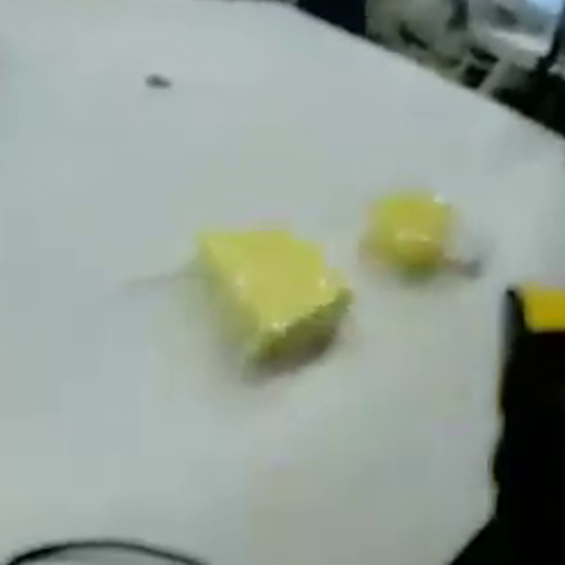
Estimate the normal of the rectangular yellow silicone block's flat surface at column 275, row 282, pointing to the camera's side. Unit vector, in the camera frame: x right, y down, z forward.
(0.25, -0.68, -0.69)
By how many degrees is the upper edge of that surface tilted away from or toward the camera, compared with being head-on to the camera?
45 degrees away
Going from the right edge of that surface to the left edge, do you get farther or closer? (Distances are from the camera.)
closer
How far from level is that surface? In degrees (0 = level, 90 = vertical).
2 degrees
